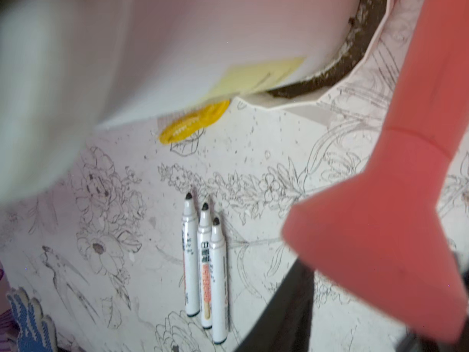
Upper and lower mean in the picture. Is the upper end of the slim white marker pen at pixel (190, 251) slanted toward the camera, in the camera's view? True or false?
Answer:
True
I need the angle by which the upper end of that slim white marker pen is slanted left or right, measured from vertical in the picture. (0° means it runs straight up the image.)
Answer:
2° left
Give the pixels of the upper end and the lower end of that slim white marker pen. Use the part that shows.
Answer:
(188, 193) and (192, 316)
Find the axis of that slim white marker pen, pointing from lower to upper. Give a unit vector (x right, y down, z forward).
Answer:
[-0.04, -0.91, -0.42]
